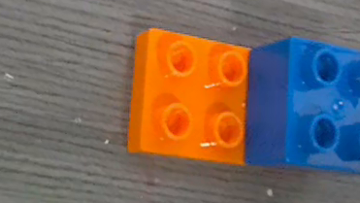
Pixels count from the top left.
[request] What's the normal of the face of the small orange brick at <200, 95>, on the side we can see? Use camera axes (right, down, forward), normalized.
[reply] x=0.47, y=-0.10, z=-0.88
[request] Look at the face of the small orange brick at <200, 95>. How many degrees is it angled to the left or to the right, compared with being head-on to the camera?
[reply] Right by 30°.
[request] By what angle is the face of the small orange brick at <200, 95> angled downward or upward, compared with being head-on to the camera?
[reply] Up by 7°.
